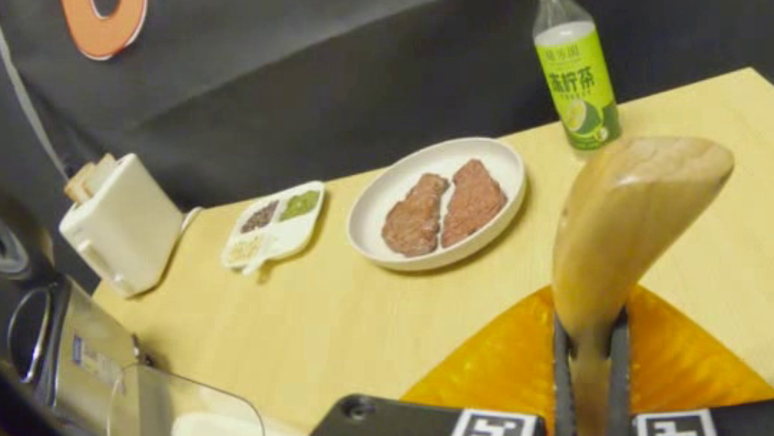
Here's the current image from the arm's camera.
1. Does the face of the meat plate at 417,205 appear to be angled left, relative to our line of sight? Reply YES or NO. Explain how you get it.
Normal (right, down, forward): (-0.53, -0.68, -0.51)
Result: YES
